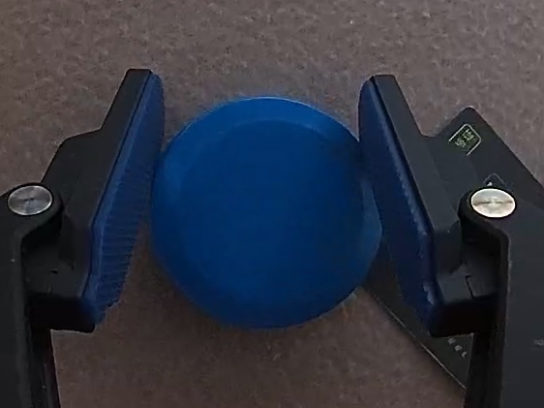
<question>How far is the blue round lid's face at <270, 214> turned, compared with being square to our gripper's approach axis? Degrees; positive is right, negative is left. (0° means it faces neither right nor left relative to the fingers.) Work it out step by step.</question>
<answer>Normal (right, down, forward): [0.12, 0.03, -0.99]
Fingers: [-0.03, -0.66, 0.75]
Result: 7</answer>
